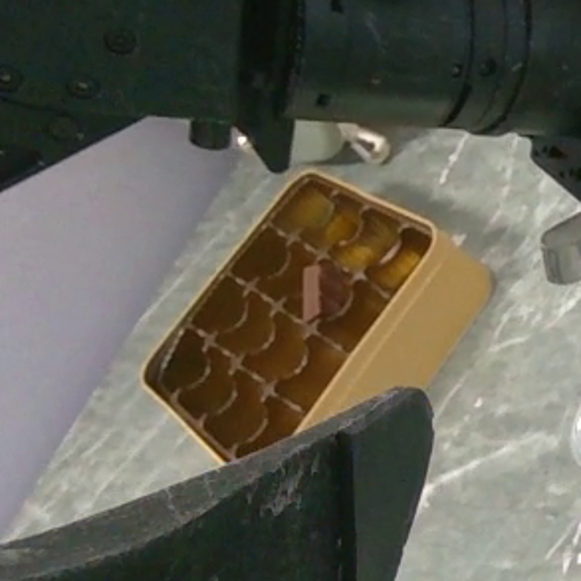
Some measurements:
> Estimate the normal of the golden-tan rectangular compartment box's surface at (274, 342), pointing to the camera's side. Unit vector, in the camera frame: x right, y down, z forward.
x=-0.68, y=-0.51, z=-0.53
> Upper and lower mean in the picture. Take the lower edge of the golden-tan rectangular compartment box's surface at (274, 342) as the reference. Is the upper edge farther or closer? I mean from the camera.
Farther
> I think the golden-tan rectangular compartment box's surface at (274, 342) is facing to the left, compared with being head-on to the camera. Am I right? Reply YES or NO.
YES
